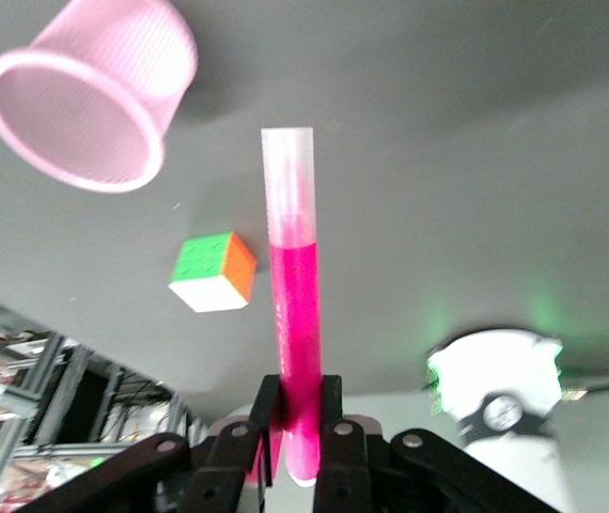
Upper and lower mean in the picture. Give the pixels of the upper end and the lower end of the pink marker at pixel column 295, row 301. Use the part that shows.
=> column 286, row 129 and column 305, row 486
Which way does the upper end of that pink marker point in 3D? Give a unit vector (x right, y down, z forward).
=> (-0.04, -0.96, -0.27)
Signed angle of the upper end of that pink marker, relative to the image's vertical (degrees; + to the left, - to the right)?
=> 3
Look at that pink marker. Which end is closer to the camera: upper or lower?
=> upper
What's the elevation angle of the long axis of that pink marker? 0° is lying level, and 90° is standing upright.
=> 38 degrees
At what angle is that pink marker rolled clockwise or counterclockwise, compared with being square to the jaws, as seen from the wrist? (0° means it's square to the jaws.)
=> 0 degrees
